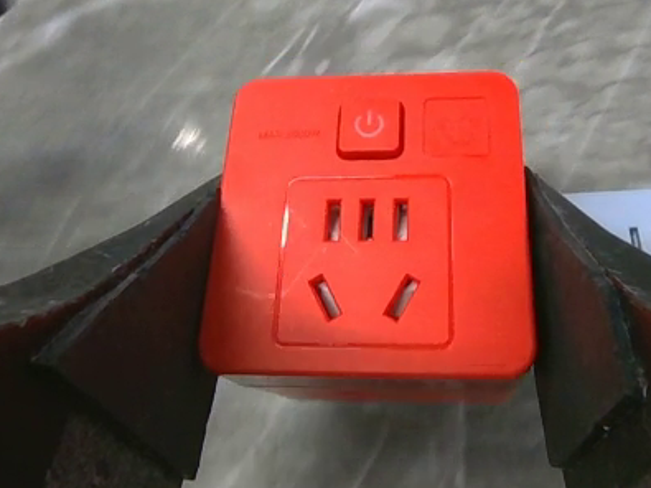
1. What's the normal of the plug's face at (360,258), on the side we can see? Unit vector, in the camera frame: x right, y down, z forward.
[-0.18, -0.38, -0.91]
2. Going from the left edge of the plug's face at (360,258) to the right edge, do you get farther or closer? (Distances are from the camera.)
Closer
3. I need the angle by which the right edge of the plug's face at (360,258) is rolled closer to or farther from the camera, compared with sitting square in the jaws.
Closer to the camera by 4°
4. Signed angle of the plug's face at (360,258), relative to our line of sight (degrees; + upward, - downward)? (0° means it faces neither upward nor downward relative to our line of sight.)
21
